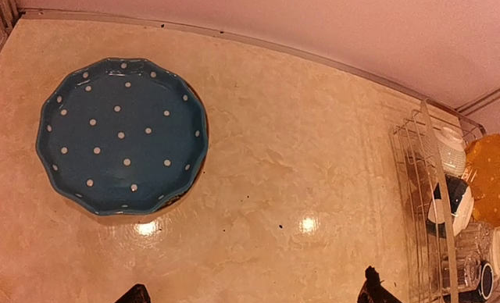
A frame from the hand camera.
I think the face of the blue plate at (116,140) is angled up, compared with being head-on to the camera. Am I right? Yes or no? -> Yes.
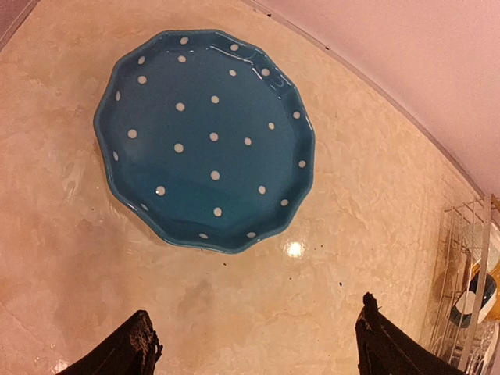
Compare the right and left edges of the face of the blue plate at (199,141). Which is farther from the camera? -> Right.
